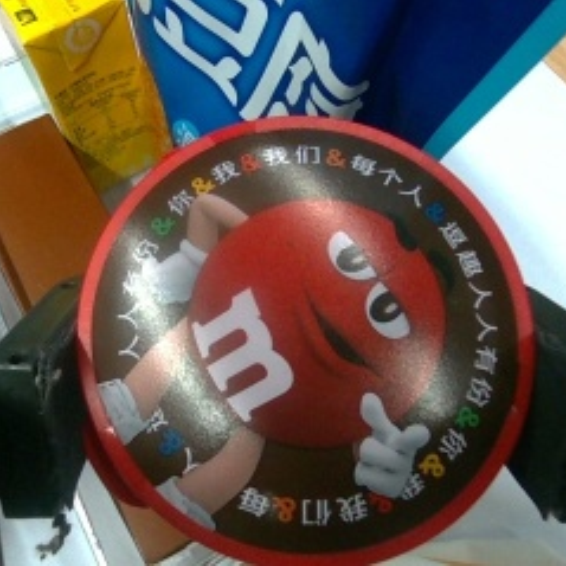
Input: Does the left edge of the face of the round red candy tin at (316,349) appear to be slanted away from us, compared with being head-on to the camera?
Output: No
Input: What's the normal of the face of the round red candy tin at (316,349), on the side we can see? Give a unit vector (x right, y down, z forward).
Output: x=0.09, y=-0.18, z=-0.98
